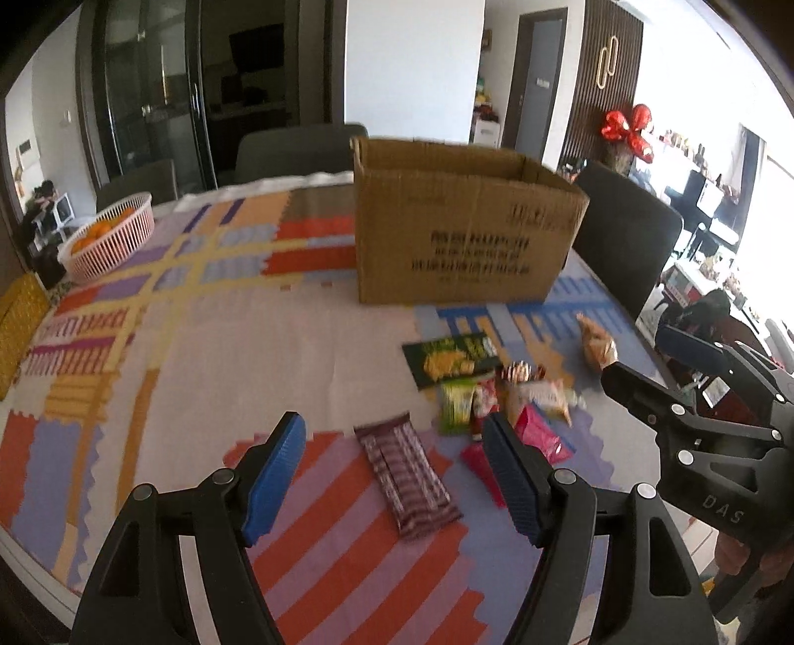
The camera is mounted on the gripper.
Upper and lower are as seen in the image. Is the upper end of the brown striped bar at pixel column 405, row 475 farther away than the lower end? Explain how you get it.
Ends: upper column 376, row 416; lower column 434, row 532
Axis, lower to upper (right, down, forward): x=-0.42, y=-0.68, z=0.61
Result: Yes

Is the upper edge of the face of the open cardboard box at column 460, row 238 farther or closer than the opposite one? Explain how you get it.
Normal (right, down, forward): x=0.09, y=0.74, z=-0.67
Result: Closer

